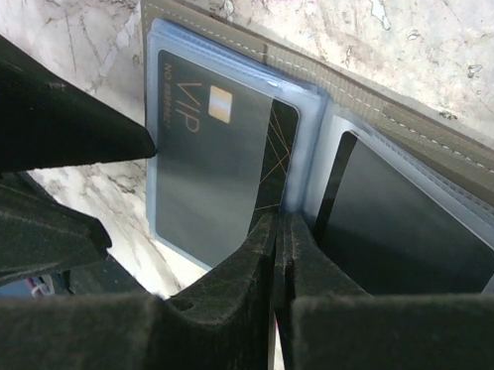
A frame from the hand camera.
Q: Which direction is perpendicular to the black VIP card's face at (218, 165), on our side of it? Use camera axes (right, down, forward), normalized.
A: x=-0.58, y=0.42, z=-0.70
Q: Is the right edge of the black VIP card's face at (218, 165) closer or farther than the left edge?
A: Closer
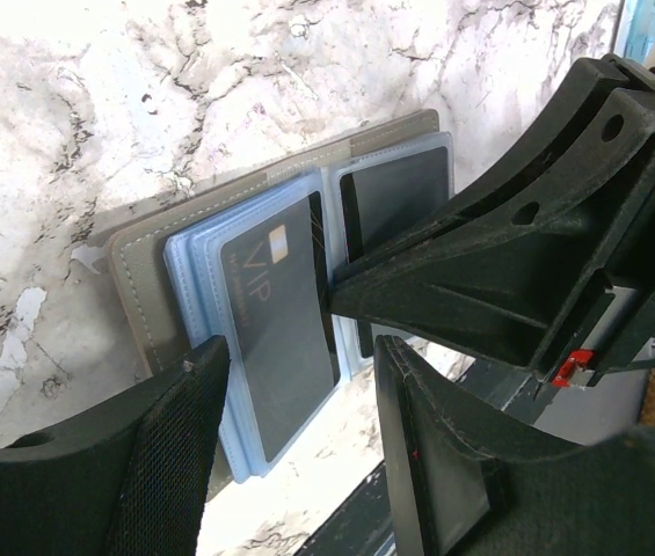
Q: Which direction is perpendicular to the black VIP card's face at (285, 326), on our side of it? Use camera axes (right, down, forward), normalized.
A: x=0.81, y=0.14, z=-0.56
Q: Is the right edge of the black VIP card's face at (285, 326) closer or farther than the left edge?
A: Farther
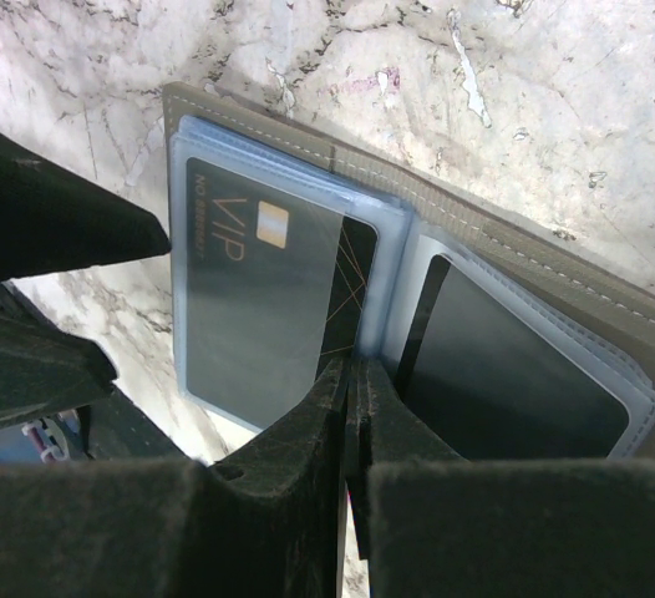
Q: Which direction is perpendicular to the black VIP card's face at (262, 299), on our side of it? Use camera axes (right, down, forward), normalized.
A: x=-0.47, y=0.45, z=-0.76
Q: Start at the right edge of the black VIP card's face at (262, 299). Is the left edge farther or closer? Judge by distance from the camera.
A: Farther
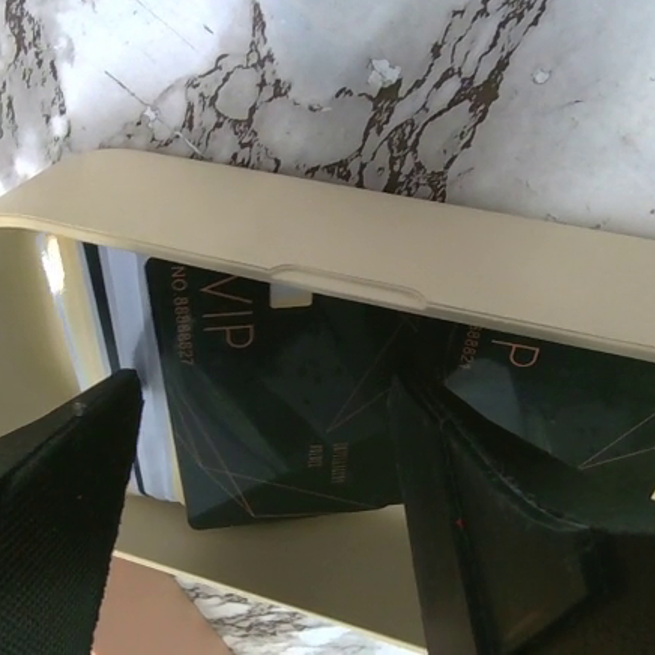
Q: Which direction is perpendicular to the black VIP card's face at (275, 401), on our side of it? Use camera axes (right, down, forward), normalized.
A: x=-0.01, y=0.58, z=-0.81
